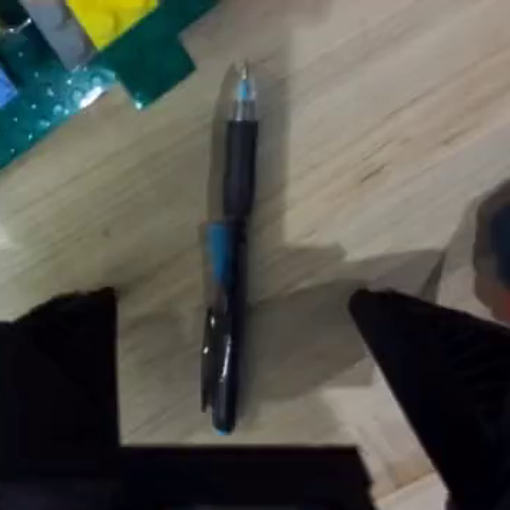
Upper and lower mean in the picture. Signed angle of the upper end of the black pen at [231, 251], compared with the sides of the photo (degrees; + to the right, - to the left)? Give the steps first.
Ends: upper [246, 65]; lower [216, 432]
Result: 5
